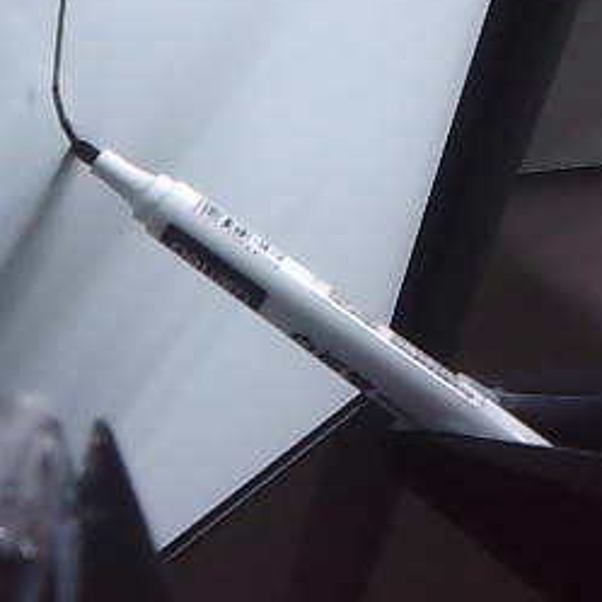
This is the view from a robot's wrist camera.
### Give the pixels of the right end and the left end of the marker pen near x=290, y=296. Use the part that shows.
x=534, y=466 and x=73, y=145

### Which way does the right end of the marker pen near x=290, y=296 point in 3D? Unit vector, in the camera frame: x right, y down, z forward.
[0.83, 0.56, -0.05]

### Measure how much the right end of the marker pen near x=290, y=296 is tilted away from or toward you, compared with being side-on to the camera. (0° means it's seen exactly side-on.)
Toward me by 3 deg.

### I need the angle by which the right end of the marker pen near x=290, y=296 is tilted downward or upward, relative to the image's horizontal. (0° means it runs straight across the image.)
Downward by 35 deg.

